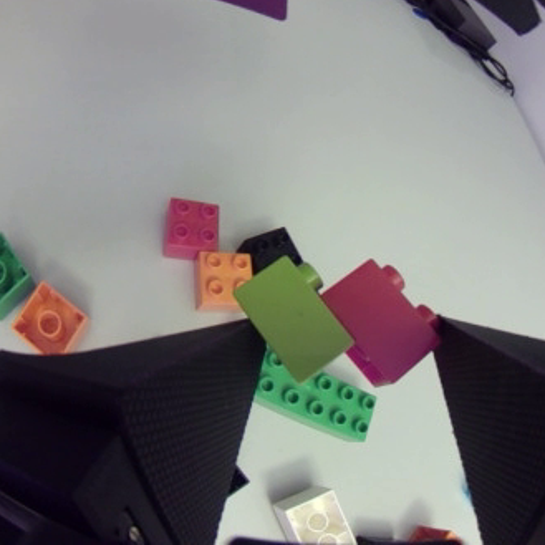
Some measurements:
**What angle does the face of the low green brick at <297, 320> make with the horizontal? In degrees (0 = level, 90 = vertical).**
32°

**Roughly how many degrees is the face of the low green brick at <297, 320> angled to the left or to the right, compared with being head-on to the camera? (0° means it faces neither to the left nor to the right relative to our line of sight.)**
5° left

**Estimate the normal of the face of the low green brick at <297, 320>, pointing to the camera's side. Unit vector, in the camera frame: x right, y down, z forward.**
x=-0.15, y=-0.20, z=-0.97

